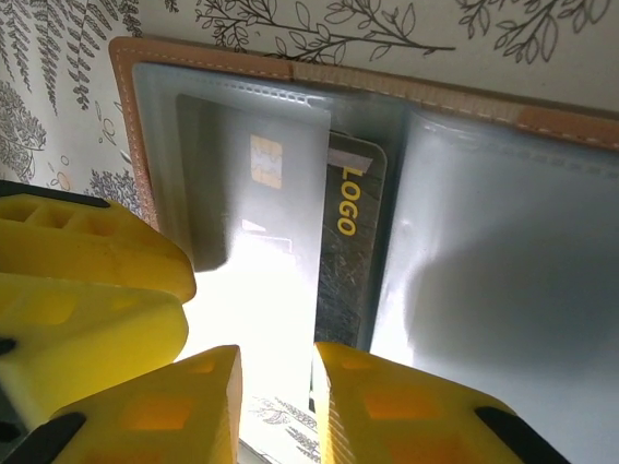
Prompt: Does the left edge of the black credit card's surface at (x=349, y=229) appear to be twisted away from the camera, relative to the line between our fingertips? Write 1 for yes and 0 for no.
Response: 1

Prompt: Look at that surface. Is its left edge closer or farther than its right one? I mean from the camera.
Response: farther

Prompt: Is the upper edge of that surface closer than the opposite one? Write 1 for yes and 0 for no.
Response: 1

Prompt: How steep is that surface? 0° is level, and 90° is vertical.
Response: 2°

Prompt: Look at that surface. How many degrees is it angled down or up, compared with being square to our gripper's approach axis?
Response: down by 7°

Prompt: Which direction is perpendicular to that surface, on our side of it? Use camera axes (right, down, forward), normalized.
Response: (-0.56, 0.47, -0.68)

